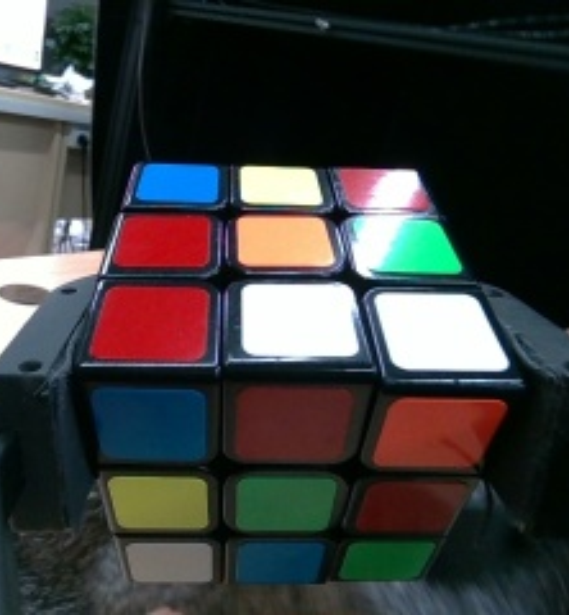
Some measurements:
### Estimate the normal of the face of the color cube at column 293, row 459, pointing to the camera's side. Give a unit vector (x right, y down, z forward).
x=0.08, y=0.57, z=-0.82

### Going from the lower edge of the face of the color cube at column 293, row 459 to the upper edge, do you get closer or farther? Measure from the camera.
closer

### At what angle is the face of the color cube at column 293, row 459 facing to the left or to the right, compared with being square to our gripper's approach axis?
to the left by 1°

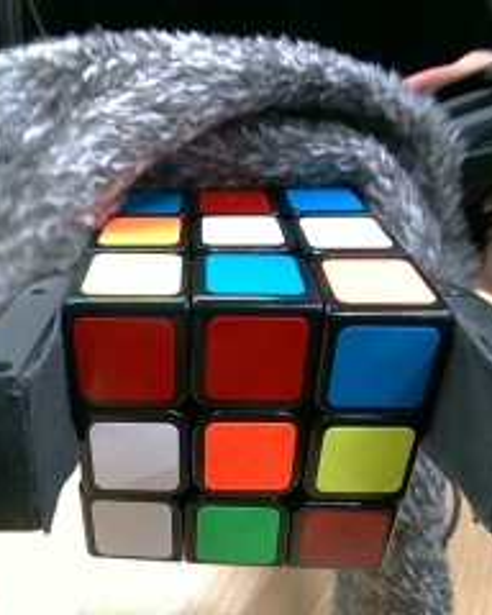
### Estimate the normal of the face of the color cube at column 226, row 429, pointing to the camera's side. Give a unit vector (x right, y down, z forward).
x=0.07, y=0.45, z=-0.89

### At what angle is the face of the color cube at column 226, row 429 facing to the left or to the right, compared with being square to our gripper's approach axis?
to the left by 1°

